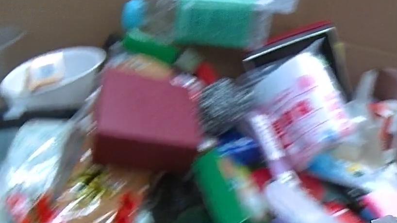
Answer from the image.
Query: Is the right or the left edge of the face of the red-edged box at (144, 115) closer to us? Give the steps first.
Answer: Normal (right, down, forward): (0.40, -0.68, -0.62)
Result: left
